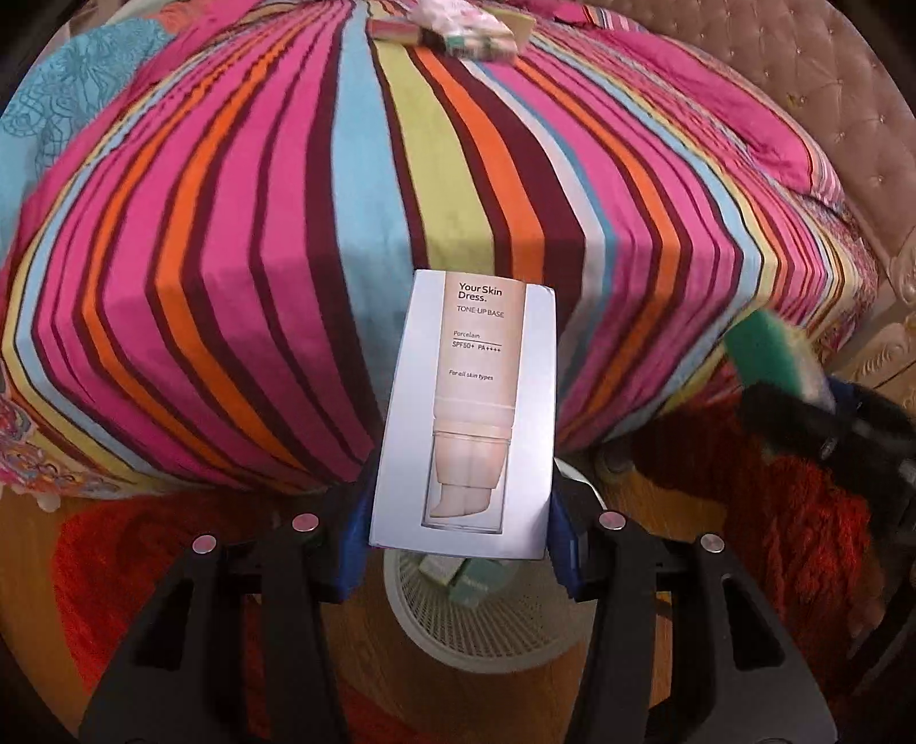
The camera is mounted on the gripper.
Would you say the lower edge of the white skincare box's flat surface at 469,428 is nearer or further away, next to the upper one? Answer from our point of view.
Nearer

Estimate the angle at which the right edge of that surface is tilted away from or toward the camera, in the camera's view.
Away by 4°

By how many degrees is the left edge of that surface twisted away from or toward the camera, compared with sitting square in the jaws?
Toward by 1°

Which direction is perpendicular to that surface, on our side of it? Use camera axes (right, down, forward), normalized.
x=0.04, y=-0.35, z=-0.94

